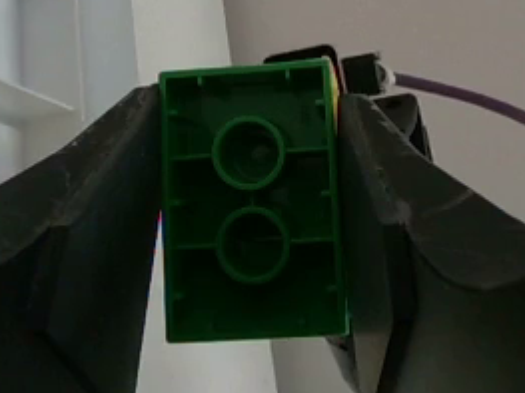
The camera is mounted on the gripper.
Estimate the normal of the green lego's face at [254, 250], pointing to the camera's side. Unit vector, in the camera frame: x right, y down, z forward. (-0.19, -0.08, -0.98)
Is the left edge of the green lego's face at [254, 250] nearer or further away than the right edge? further away
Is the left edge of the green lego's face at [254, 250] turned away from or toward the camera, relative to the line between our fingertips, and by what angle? away from the camera by 9 degrees
